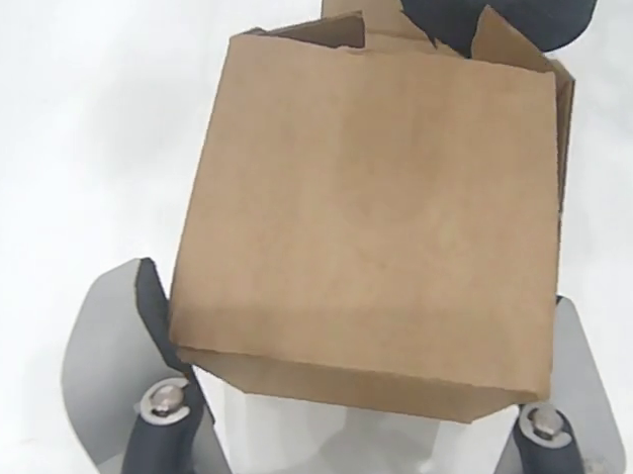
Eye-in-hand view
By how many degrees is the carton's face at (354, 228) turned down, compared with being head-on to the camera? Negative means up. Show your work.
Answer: Normal (right, down, forward): x=-0.11, y=-0.44, z=-0.89
Result: -27
